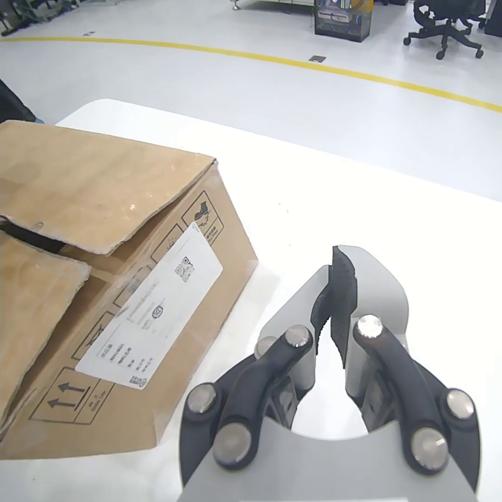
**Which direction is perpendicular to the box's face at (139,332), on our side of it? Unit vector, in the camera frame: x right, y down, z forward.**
x=0.84, y=0.28, z=-0.47

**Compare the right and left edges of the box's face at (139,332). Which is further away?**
the right edge

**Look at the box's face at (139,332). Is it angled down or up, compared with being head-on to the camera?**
down

